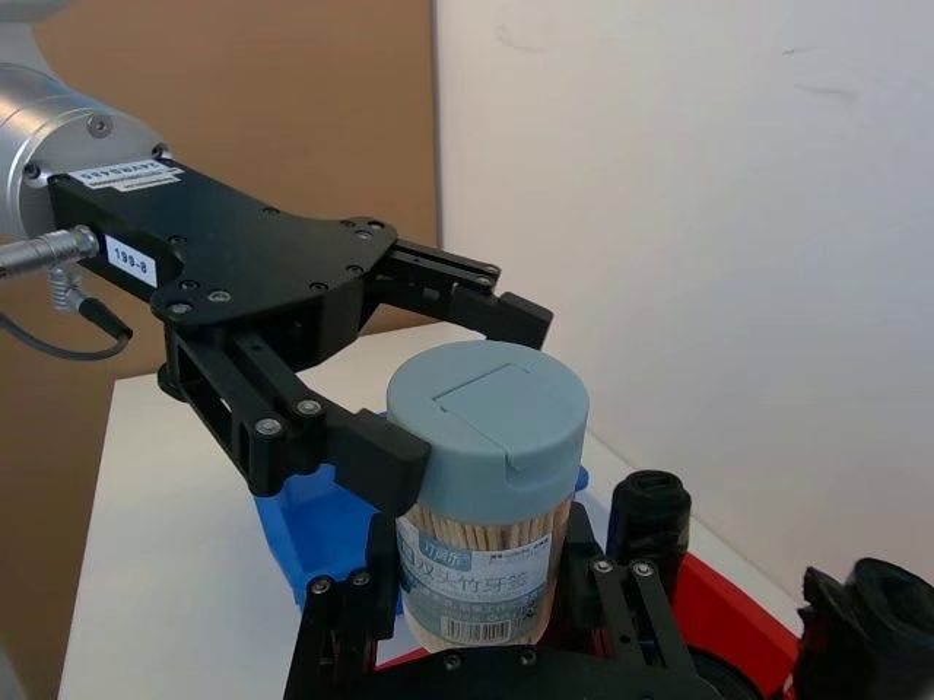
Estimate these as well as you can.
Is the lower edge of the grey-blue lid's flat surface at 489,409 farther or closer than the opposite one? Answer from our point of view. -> closer
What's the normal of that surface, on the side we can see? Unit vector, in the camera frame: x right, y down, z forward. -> (0.06, -0.84, -0.55)
